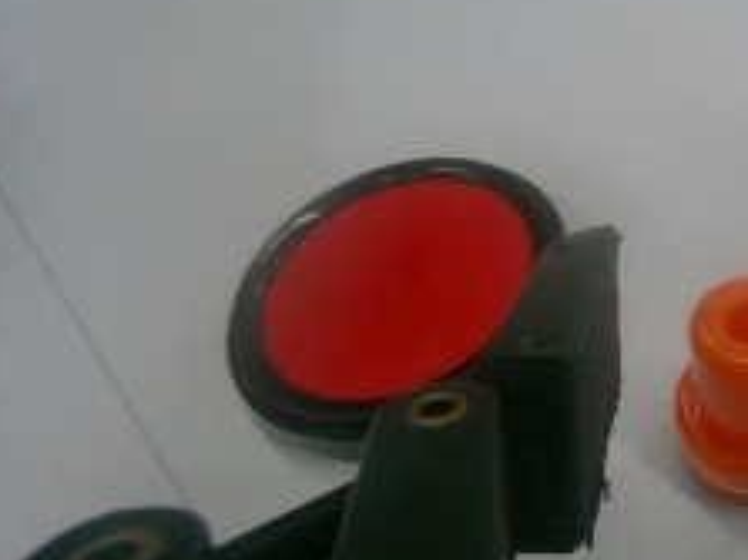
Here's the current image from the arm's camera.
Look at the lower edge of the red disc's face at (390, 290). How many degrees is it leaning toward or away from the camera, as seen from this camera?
Toward by 40 deg
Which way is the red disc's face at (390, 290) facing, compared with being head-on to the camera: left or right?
Left
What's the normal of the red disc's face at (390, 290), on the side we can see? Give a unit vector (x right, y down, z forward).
x=-0.40, y=-0.60, z=-0.69
